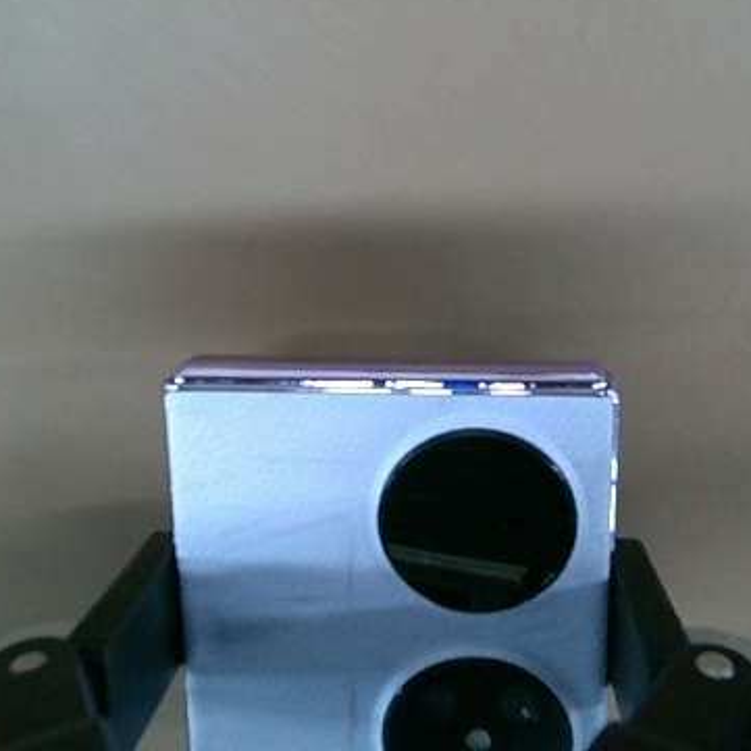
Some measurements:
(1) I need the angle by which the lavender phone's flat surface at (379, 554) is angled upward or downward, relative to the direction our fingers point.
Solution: 3 deg downward
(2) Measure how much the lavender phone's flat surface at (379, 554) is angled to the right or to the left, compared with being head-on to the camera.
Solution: 8 deg to the left
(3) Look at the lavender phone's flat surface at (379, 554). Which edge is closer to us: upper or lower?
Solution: The upper edge
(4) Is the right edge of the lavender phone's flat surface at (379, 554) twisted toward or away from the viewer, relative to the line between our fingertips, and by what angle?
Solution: 3 deg toward the viewer
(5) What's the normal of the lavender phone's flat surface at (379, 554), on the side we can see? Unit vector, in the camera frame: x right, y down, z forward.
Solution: [-0.14, 0.28, -0.95]
